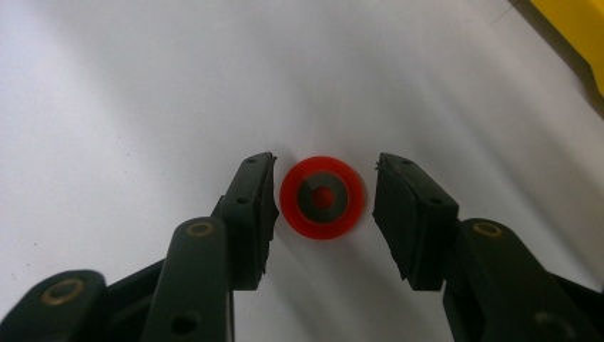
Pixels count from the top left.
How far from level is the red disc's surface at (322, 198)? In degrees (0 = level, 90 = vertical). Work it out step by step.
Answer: Normal (right, down, forward): (-0.02, -0.07, -1.00)
Up: (0.00, -0.10, -0.99)
Result: 3°.
